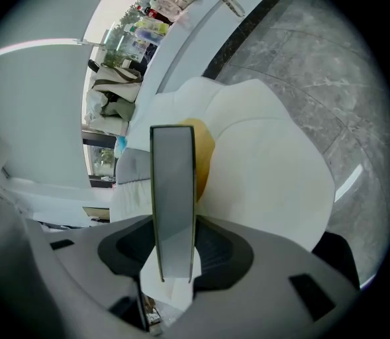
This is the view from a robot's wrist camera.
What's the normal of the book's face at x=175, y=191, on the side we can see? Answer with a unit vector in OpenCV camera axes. x=0.21, y=0.00, z=-0.98
